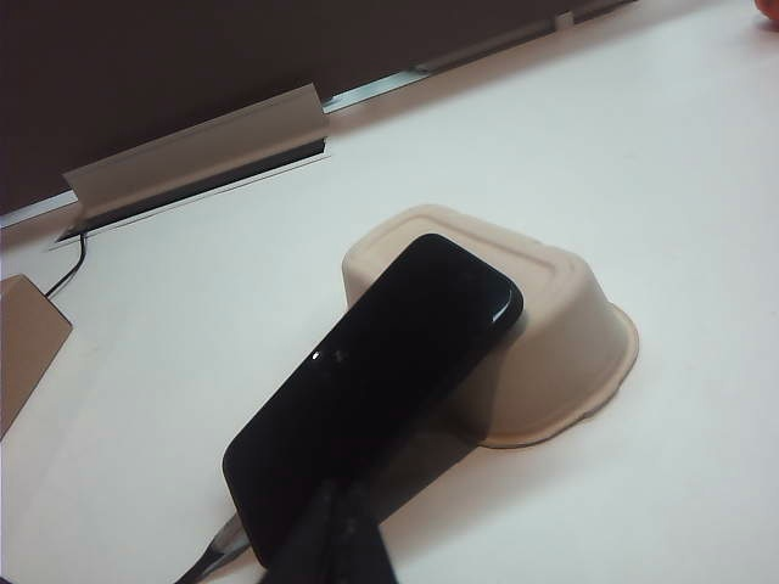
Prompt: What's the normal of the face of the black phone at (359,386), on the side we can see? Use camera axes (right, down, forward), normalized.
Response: [-0.54, -0.49, -0.68]

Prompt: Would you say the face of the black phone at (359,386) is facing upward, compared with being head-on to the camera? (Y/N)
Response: Y

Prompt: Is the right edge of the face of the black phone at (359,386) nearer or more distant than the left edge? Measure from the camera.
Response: Nearer

